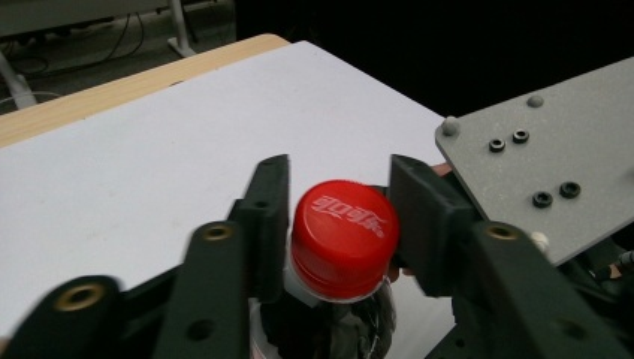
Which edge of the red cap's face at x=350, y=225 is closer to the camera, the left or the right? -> Left.
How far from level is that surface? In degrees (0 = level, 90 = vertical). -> 2 degrees.
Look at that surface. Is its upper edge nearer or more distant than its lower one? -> More distant.
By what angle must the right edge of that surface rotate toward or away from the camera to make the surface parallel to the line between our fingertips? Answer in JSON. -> {"turn": "toward", "degrees": 5}
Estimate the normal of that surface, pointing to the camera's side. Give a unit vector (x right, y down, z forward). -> (0.09, -0.67, -0.73)
